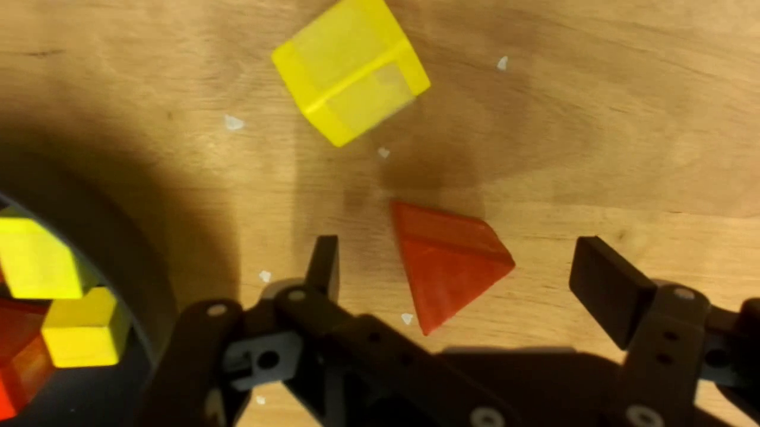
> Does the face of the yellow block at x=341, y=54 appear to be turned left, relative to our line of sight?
Yes
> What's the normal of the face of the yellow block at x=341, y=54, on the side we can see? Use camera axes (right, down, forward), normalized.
(-0.13, 0.02, -0.99)
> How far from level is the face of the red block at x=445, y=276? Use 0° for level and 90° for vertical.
19°
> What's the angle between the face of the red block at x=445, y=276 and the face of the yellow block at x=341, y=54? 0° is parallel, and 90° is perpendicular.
9°
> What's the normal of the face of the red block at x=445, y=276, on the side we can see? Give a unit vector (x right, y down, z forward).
(0.02, 0.06, -1.00)
